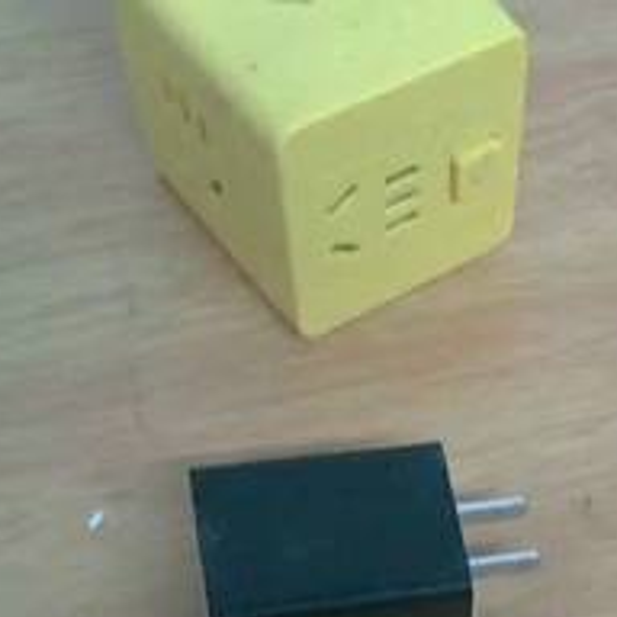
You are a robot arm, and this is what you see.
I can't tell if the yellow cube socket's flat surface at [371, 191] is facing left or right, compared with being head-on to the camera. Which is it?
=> right
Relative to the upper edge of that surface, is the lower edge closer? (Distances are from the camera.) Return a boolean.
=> false
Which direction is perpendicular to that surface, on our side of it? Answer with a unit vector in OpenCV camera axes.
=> (0.52, 0.64, -0.57)
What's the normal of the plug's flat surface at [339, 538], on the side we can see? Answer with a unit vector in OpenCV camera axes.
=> (-0.05, -0.63, -0.78)
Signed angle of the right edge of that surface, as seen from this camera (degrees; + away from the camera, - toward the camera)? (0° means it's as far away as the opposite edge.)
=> -3
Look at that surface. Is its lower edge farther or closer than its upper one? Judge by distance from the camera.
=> closer
